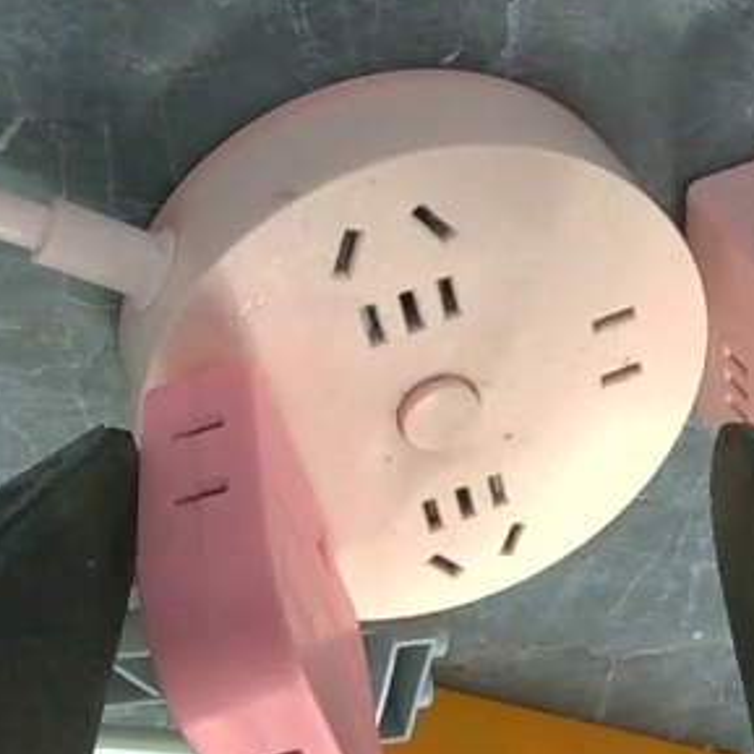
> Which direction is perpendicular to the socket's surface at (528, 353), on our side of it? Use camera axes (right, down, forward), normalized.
[0.24, 0.59, -0.77]
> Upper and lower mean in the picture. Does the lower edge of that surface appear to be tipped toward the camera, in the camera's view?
no
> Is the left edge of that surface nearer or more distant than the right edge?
nearer
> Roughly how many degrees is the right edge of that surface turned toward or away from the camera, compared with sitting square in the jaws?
16 degrees away
